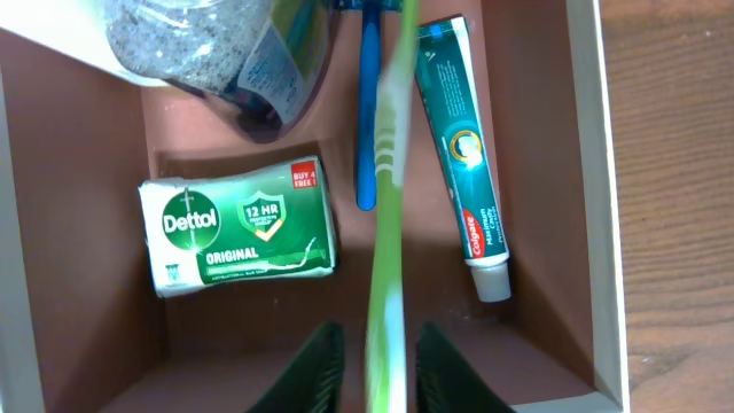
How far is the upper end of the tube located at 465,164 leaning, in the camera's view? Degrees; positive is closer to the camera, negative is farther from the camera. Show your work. Ends: upper 430,23; lower 498,301
Axis, lower to upper (right, down, forward): (-0.22, -0.97, 0.06)
Result: -7
